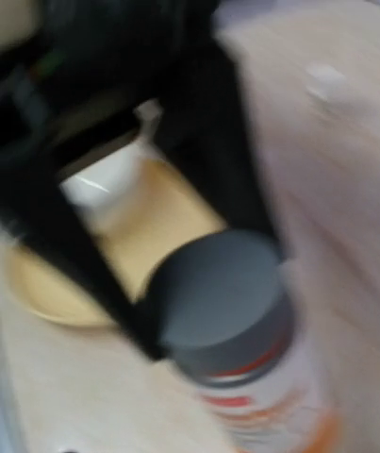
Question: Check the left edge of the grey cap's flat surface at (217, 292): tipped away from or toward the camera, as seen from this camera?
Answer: away

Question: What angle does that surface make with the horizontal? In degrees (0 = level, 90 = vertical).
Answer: 4°

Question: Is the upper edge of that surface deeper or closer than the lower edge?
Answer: deeper

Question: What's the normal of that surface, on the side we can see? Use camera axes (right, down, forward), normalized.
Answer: [-0.26, -0.73, -0.63]

